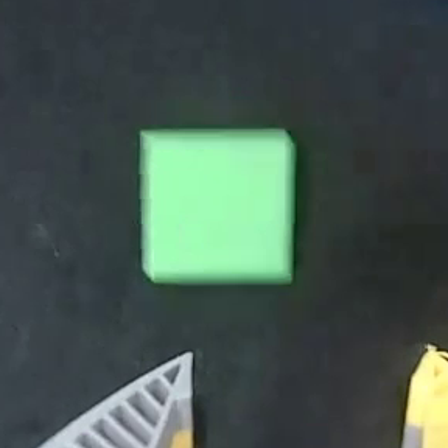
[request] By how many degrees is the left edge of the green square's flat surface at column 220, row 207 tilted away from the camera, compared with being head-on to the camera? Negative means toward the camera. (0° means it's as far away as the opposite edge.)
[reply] 2
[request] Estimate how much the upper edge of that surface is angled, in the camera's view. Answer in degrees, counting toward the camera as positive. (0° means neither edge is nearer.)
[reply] 3
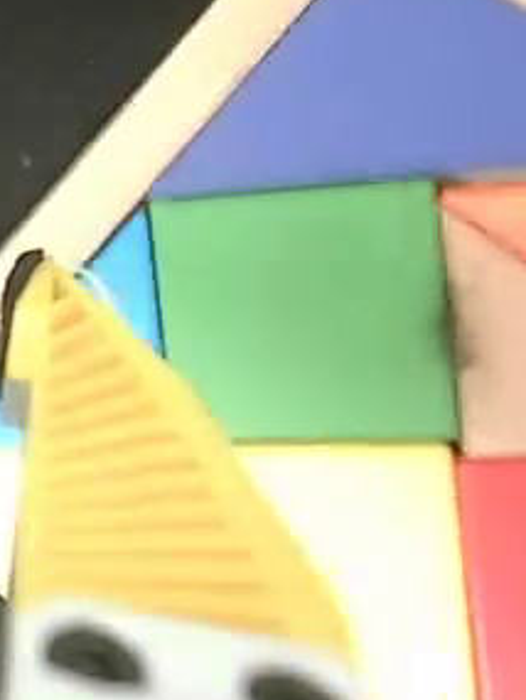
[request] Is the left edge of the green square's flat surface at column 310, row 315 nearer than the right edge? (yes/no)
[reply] Yes
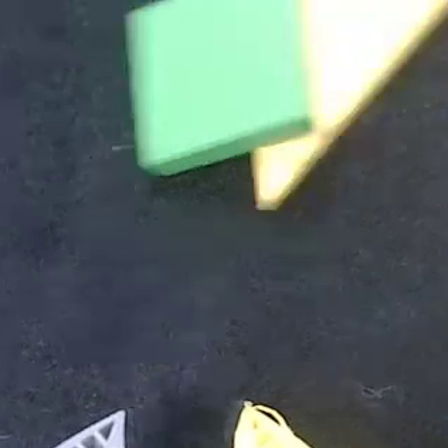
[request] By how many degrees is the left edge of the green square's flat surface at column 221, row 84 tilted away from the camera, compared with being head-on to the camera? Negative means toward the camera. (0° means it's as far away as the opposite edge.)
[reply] 6
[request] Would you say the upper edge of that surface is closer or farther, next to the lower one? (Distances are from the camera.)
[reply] Farther
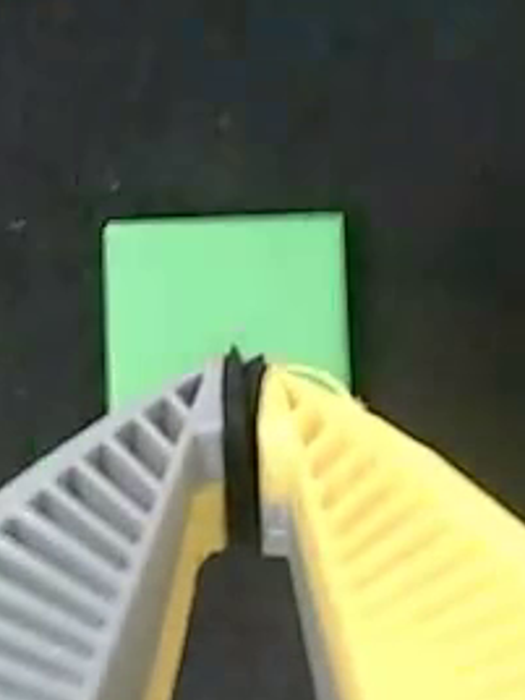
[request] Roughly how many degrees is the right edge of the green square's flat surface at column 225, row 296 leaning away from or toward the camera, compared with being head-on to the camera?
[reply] Toward the camera by 4°
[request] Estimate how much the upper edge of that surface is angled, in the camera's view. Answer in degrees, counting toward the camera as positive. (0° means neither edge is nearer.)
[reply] 2
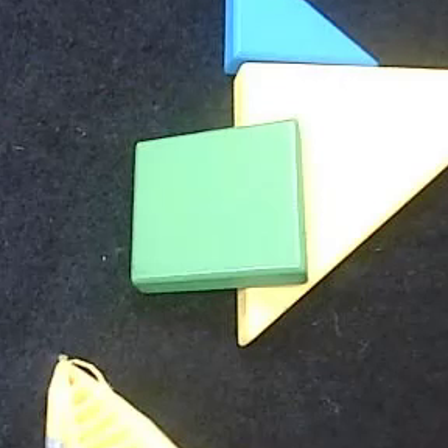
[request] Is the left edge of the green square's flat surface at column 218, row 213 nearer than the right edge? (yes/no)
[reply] No
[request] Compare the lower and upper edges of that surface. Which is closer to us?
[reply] The lower edge
